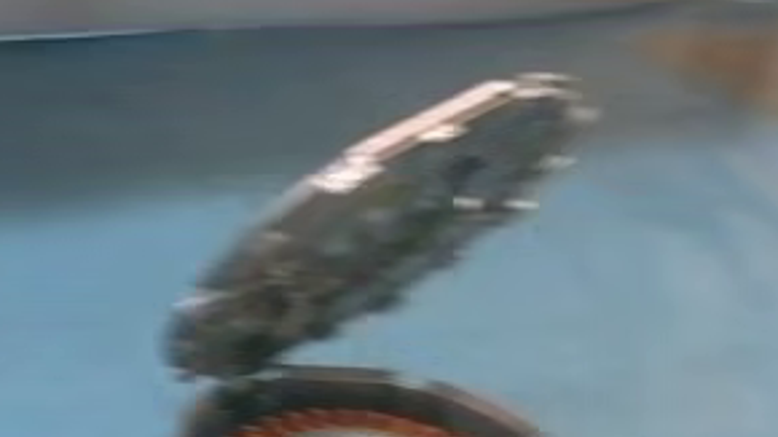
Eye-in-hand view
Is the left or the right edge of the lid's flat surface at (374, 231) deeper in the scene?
right
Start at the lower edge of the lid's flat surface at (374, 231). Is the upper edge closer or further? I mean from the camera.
closer
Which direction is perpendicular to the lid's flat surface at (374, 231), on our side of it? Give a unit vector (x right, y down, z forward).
[0.51, 0.66, -0.56]
